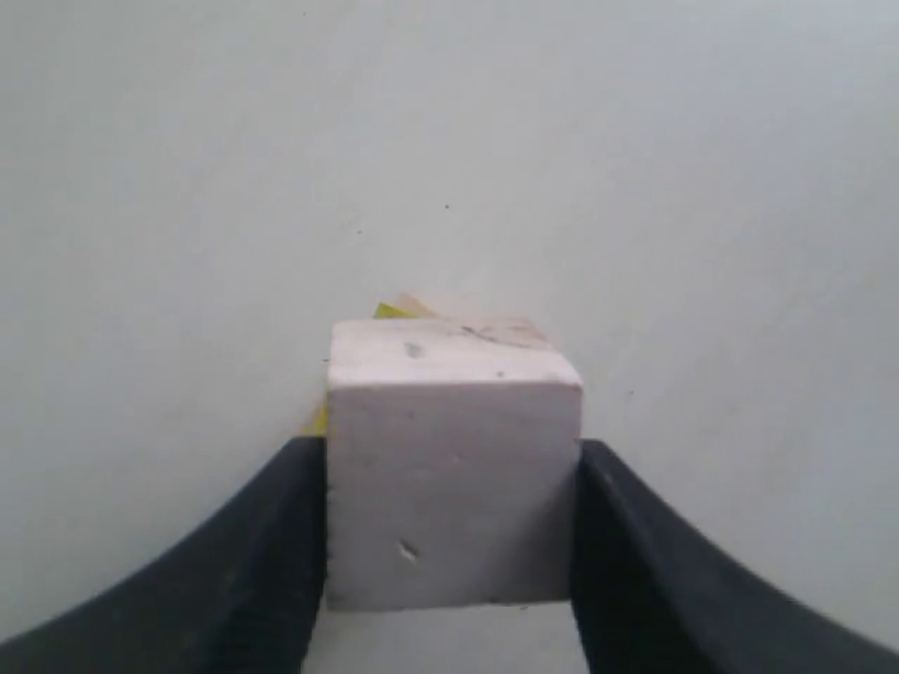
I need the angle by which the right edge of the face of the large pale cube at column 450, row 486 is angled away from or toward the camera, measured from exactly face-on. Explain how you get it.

Normal (right, down, forward): x=0.08, y=0.15, z=-0.99
Result: 5° away from the camera

